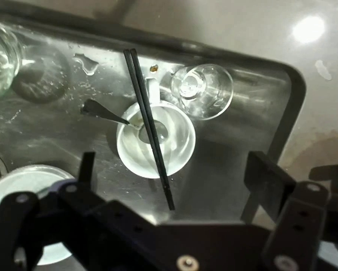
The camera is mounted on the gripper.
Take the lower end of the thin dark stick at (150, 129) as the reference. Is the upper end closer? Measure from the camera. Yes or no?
Yes

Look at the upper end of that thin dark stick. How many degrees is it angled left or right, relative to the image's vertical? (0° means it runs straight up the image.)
Left by 15 deg

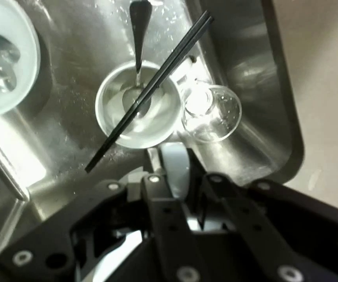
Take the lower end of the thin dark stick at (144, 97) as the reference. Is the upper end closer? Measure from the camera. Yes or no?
Yes

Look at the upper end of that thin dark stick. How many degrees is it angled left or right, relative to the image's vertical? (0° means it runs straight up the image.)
Right by 38 deg

